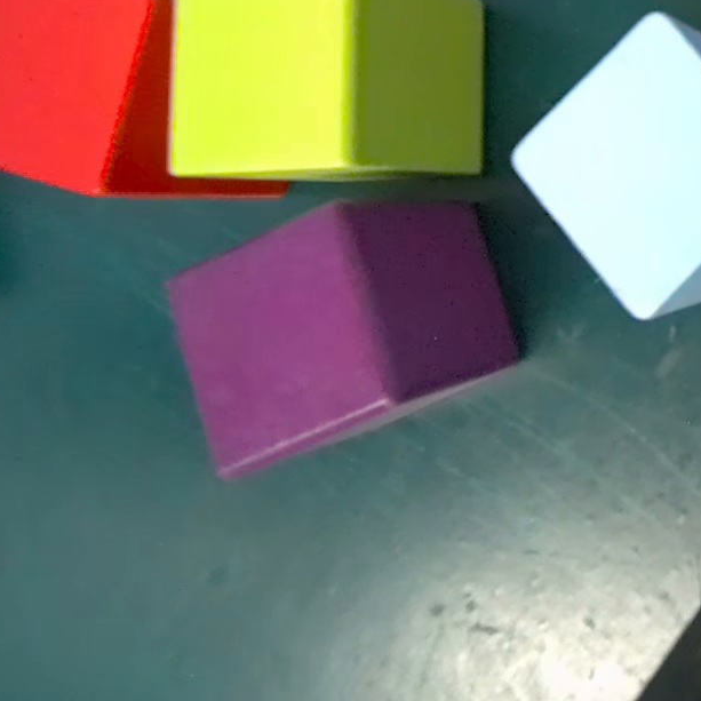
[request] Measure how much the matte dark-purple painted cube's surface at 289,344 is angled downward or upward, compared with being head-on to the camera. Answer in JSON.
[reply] {"direction": "down", "degrees": 7}
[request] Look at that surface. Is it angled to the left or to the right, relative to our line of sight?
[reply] Left.
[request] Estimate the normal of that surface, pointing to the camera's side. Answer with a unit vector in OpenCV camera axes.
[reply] x=-0.68, y=0.10, z=-0.73
